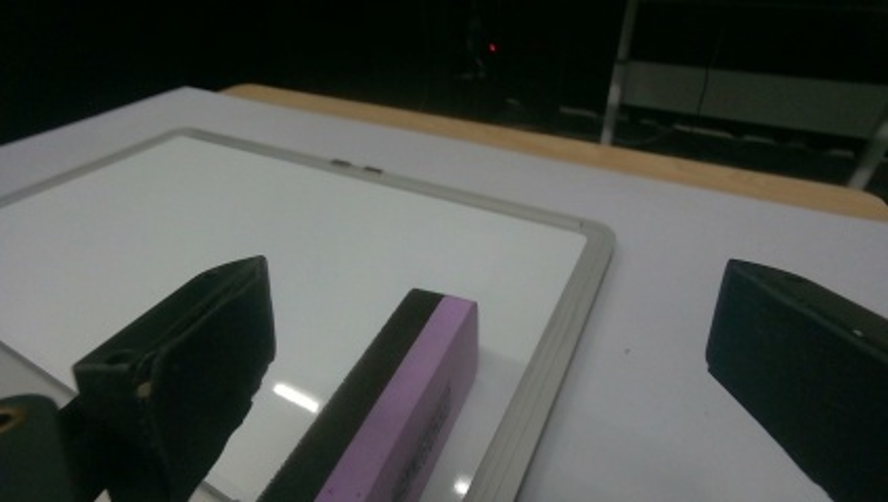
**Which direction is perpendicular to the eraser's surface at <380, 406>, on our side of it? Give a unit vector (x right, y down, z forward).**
x=-0.05, y=-0.81, z=-0.59

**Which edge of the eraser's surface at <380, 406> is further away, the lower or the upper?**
upper

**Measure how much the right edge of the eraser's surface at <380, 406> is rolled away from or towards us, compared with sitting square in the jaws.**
towards by 4 degrees

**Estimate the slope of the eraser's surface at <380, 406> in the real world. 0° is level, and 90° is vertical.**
3 degrees

